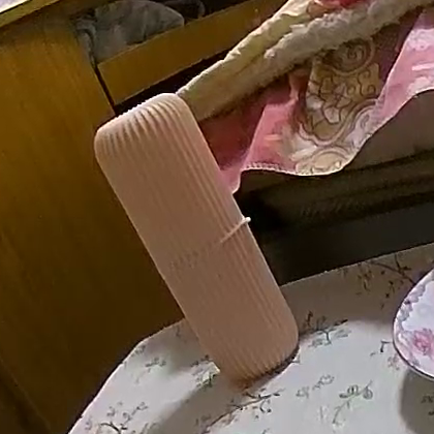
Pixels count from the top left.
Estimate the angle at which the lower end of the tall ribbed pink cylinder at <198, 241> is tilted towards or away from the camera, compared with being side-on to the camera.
away from the camera by 16 degrees
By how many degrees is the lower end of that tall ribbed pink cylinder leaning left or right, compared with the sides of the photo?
right by 29 degrees
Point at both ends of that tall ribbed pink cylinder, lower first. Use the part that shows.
<273, 373> and <127, 110>
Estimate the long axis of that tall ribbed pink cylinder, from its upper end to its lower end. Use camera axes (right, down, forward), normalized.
(0.46, 0.85, 0.25)
